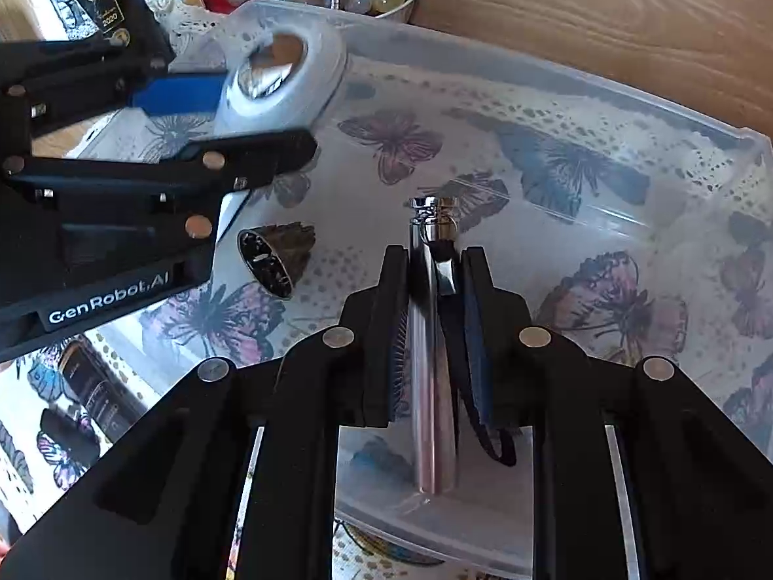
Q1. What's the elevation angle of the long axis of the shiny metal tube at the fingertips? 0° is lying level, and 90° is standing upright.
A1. 24°

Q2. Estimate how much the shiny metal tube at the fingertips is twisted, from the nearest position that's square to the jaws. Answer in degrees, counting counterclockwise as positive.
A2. 3

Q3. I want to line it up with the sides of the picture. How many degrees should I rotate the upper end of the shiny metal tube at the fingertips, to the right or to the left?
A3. Turn it right by 3°

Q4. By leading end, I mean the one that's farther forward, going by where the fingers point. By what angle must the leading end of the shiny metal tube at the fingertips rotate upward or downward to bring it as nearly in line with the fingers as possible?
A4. Turn it down by 59°

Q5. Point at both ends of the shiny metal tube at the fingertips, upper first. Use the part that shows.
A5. (423, 197) and (438, 493)

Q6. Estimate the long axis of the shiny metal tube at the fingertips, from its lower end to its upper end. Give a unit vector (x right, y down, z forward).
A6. x=-0.03, y=-1.00, z=-0.03

